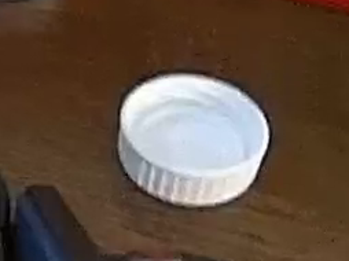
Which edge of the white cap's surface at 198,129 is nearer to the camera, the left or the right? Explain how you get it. Normal (right, down, forward): [0.12, -0.71, -0.69]
Result: Left.
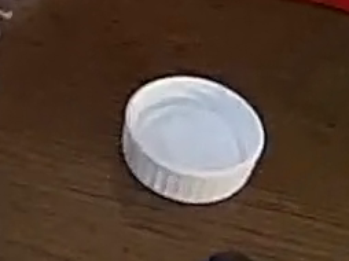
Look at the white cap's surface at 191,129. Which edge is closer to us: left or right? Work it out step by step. Normal (right, down, forward): [0.19, -0.66, -0.73]
Result: Left.
